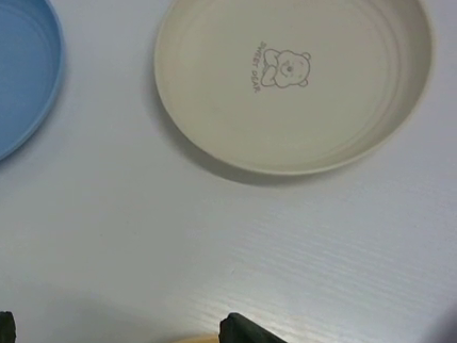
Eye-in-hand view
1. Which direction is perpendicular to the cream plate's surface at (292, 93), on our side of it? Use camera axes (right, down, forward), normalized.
x=0.06, y=-0.39, z=-0.92
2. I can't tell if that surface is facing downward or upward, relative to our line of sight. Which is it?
Upward.
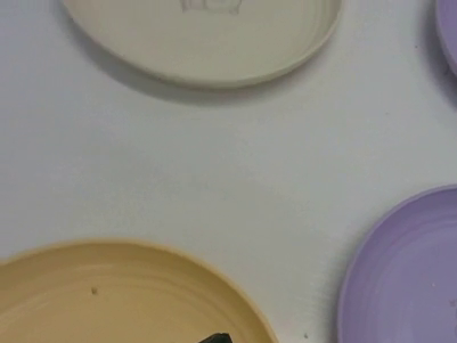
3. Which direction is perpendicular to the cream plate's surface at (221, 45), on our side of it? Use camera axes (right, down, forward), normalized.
x=-0.08, y=-0.51, z=-0.85
